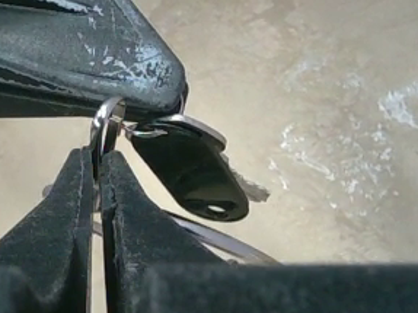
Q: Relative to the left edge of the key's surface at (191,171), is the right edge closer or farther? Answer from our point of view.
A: closer
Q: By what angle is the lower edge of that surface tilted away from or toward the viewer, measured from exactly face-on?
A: away by 49°
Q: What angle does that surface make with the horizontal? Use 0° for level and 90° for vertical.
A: 66°
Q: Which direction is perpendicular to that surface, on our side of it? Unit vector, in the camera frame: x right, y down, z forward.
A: [-0.18, 0.72, -0.67]
